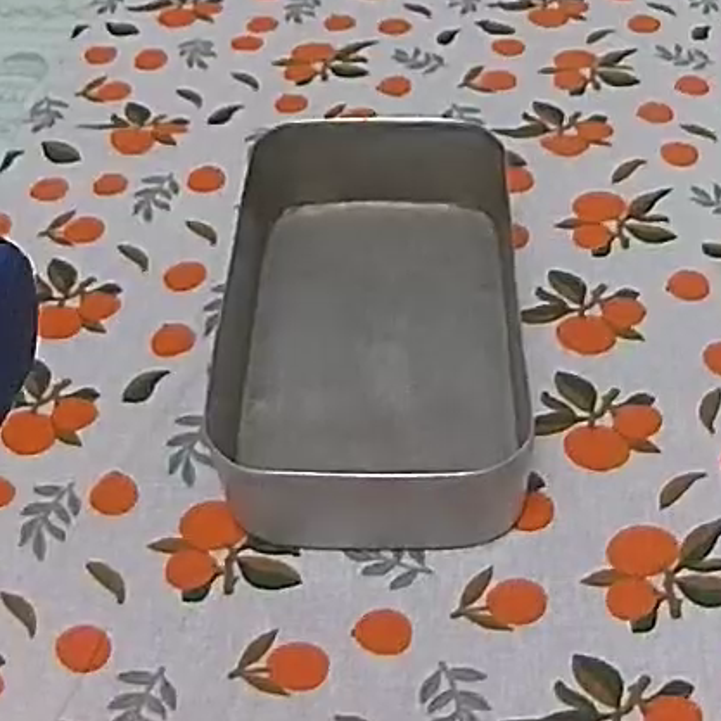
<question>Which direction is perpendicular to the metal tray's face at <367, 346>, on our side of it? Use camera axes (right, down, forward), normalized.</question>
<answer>(-0.05, -0.63, -0.78)</answer>
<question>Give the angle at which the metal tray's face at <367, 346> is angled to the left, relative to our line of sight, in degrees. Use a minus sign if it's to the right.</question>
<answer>3</answer>
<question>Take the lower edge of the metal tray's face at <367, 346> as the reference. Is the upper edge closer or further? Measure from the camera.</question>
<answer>Further.</answer>
